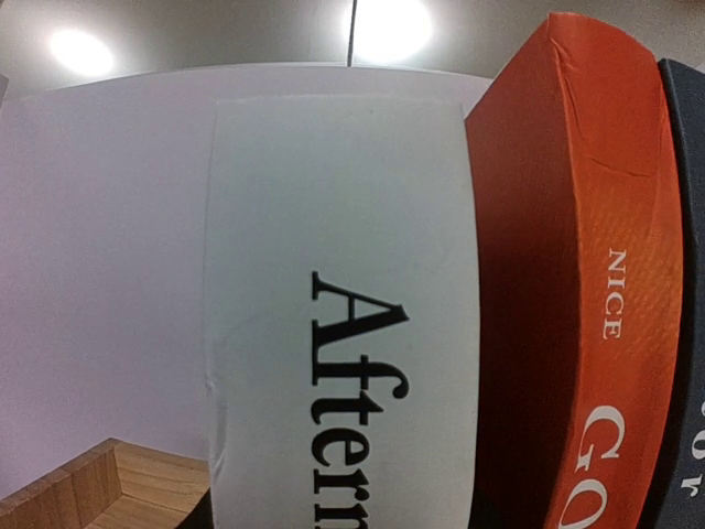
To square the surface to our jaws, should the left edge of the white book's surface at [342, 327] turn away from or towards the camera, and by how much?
0 deg
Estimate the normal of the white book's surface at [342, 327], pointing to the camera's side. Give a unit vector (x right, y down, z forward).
x=0.02, y=-0.13, z=-0.99
